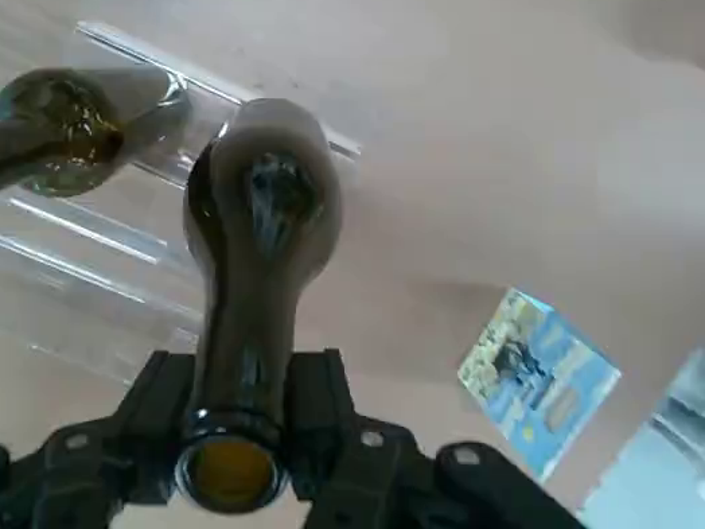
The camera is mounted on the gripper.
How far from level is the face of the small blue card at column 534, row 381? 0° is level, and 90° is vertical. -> 82°.
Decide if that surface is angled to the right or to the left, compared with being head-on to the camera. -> Left.
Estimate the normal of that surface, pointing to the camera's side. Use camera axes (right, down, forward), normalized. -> x=-0.83, y=-0.35, z=-0.42
